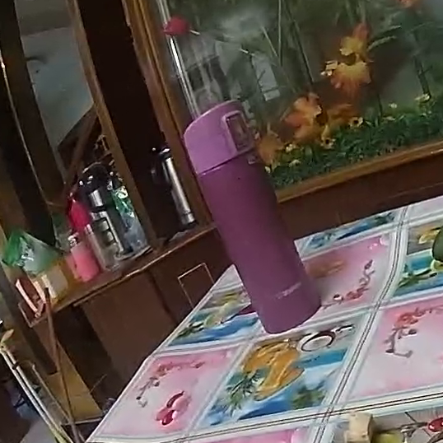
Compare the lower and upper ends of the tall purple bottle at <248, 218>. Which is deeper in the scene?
the lower end

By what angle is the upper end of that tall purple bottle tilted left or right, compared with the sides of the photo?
left by 20°

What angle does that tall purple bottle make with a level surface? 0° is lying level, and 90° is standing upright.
86°

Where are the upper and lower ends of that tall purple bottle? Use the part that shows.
<211, 107> and <293, 327>

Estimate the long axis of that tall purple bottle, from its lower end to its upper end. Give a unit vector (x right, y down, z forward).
(-0.40, -0.90, -0.18)

